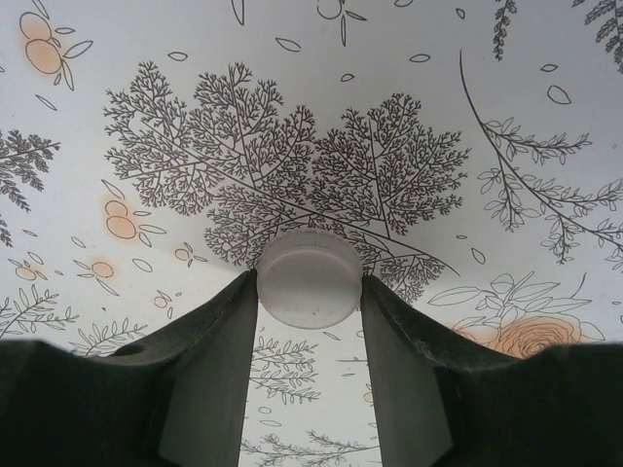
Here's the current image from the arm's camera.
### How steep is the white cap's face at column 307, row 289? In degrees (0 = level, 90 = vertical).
7 degrees

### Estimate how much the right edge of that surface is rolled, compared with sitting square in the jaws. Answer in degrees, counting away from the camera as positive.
0

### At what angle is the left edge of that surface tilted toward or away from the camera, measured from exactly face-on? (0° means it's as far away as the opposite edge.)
away from the camera by 1 degree

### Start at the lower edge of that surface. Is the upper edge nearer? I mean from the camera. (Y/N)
Y

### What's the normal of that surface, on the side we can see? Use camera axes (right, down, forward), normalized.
x=-0.01, y=0.40, z=-0.92

